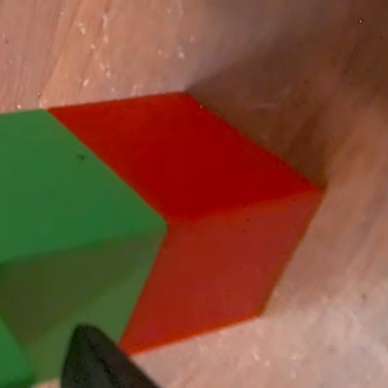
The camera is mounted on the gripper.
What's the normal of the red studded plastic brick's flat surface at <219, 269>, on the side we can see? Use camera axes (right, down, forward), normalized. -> (0.68, 0.58, -0.44)
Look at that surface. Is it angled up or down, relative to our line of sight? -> down
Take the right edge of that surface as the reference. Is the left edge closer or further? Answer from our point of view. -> closer
